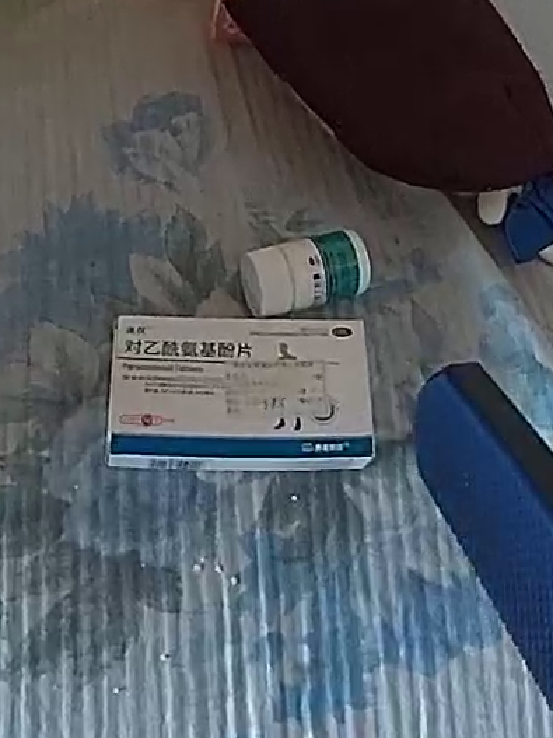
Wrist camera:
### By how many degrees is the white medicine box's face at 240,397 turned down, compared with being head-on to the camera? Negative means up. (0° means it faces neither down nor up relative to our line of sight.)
-22

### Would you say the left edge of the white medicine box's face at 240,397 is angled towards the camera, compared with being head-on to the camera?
Yes

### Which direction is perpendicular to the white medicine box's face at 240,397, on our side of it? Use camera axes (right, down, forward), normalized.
x=0.19, y=-0.40, z=-0.90

